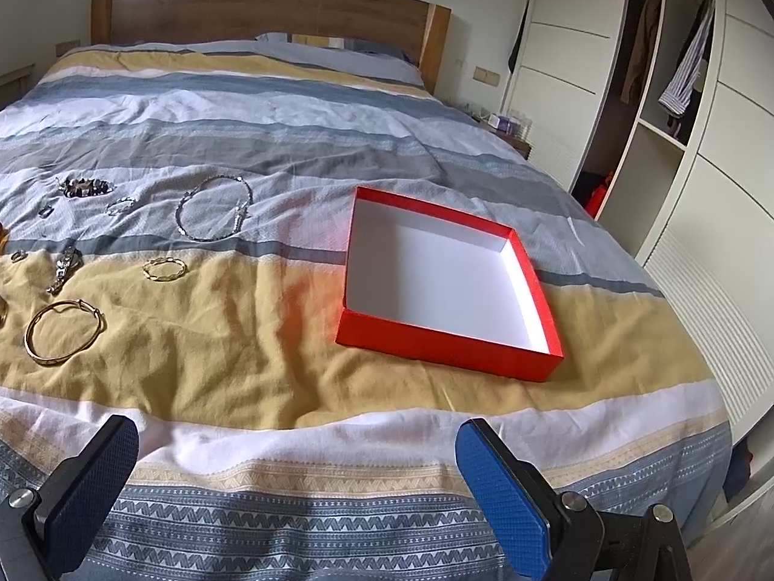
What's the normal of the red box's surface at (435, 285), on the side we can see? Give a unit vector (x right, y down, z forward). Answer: (0.27, -0.71, -0.65)
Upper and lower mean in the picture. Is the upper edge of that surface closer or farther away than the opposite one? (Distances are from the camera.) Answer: farther away
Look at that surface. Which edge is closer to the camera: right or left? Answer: left
